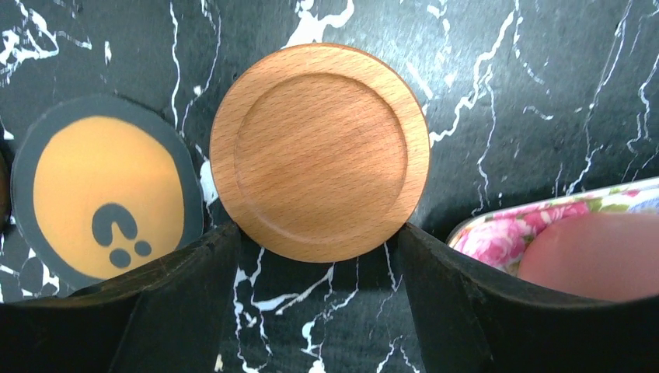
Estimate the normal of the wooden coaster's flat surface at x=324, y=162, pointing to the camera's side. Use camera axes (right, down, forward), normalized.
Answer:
[-0.02, 0.30, -0.95]
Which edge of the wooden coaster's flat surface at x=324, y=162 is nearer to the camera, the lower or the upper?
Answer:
upper
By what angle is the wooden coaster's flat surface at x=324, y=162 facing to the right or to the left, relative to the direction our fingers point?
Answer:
left by 3 deg
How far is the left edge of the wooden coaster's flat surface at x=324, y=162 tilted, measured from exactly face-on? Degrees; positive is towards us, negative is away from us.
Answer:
-2
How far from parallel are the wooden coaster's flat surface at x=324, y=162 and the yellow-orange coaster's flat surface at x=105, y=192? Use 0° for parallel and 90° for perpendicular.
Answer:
4 deg
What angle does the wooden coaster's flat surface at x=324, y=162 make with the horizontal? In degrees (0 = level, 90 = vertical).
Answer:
4 deg
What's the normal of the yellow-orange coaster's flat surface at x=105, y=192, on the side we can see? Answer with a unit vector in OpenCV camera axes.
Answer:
[0.03, 0.25, -0.97]
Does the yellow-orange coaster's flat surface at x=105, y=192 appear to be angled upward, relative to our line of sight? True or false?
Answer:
false
